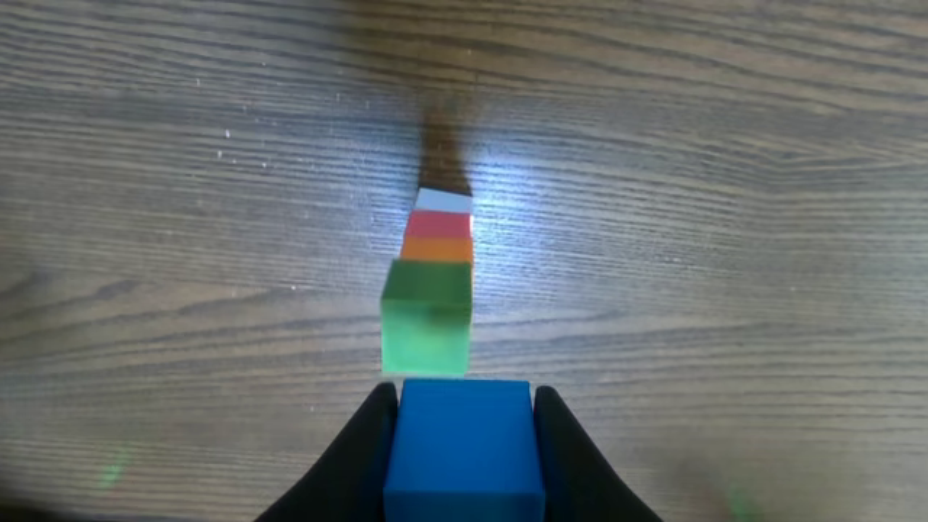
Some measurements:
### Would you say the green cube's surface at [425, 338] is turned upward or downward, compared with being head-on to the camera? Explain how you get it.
Normal (right, down, forward): [-0.06, 0.31, -0.95]
Result: Downward.

